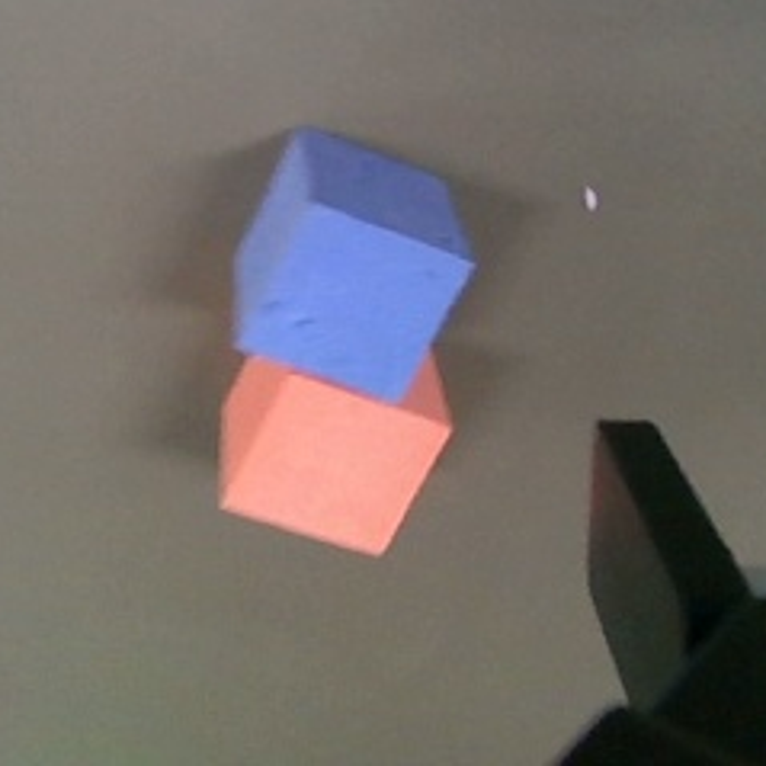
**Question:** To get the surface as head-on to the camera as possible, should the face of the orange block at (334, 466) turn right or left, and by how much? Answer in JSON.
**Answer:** {"turn": "left", "degrees": 6}

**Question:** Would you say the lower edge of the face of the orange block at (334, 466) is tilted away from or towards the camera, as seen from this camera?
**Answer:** Away.

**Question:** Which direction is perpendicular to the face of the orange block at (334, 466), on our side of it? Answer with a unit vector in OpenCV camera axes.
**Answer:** [0.12, 0.55, -0.83]

